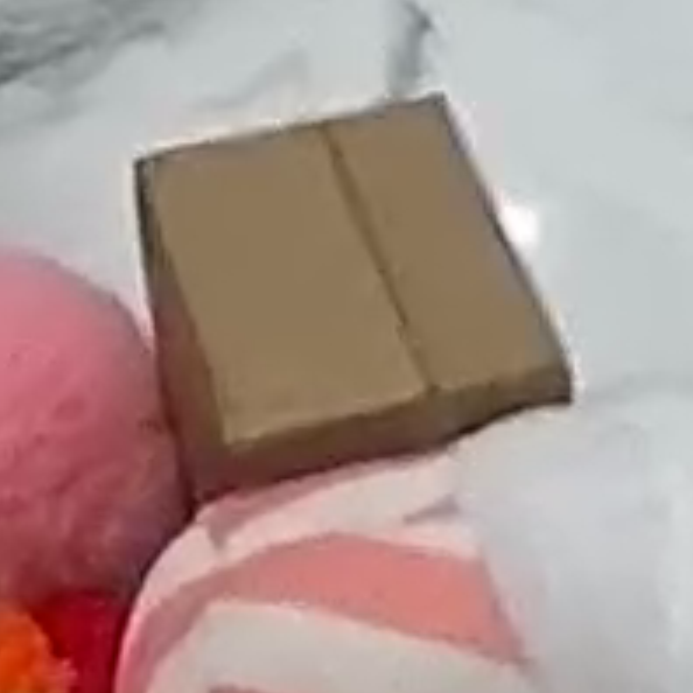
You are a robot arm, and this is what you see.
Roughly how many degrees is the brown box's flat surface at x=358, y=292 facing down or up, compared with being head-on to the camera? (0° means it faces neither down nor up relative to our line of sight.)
Up by 49 deg.
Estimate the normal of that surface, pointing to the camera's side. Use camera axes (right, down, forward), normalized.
(-0.08, -0.74, -0.67)
